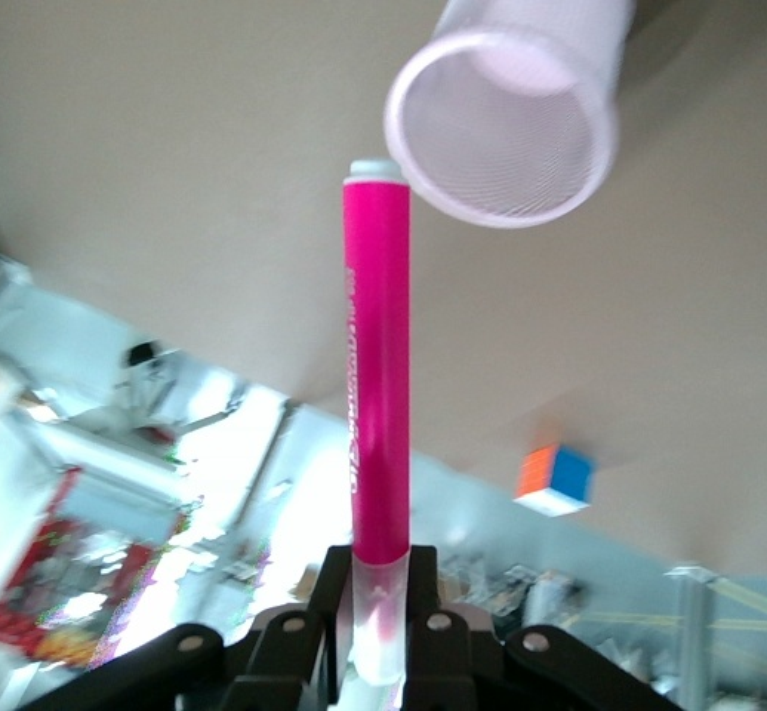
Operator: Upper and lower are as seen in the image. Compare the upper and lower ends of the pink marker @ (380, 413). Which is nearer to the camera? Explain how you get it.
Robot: Ends: lower (379, 685); upper (382, 160)
Axis, upper to lower (right, down, forward): (-0.01, 0.94, 0.34)
Result: The upper end
